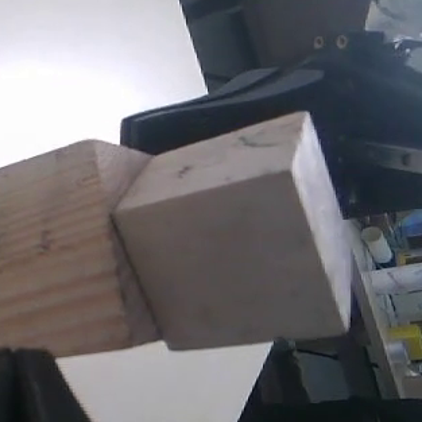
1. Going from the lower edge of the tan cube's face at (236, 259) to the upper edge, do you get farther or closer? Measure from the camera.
Closer
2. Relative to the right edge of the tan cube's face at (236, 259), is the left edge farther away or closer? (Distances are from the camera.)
Farther away
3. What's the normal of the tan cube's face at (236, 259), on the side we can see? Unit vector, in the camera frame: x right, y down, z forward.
[-0.17, 0.40, -0.90]
